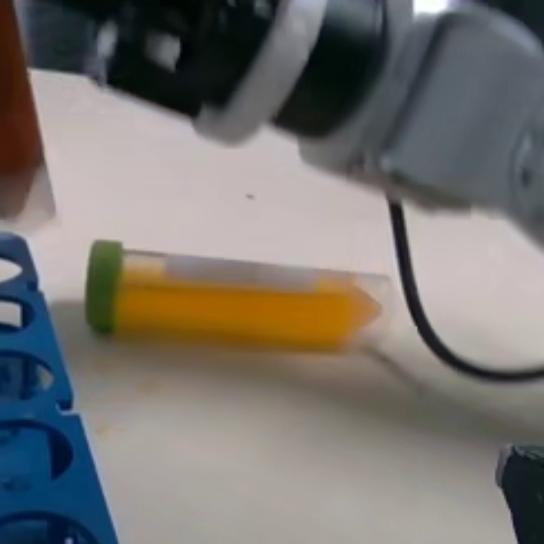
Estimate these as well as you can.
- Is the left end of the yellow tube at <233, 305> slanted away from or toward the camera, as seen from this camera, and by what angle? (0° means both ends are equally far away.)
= 6° toward
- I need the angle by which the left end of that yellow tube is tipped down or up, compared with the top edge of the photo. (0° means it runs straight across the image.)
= 5° up
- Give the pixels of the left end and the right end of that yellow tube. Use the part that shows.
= <86, 292> and <384, 318>
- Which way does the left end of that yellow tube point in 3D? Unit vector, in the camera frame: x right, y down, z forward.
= (-0.98, -0.10, -0.15)
